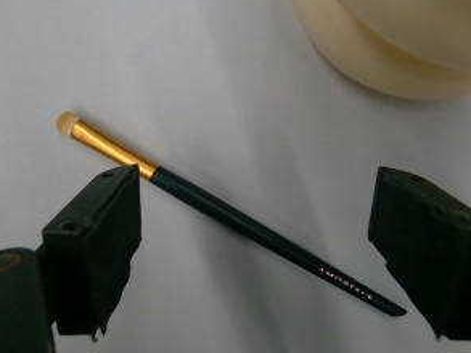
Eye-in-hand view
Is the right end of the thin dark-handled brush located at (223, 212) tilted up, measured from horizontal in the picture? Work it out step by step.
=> Ends: right (403, 316); left (57, 117)
Result: No
